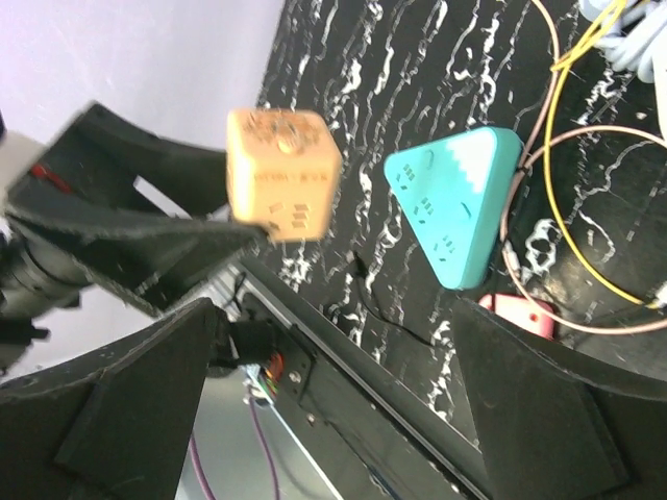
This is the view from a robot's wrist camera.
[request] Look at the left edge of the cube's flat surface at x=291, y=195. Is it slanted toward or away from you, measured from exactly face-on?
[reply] Toward
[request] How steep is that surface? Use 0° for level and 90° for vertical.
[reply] 79 degrees
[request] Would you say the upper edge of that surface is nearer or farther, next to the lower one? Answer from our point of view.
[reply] Nearer
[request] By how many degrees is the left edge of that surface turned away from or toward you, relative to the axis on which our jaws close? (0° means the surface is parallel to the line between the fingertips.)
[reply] Toward by 15 degrees
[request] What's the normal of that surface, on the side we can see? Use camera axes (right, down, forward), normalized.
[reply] [0.26, 0.69, -0.68]
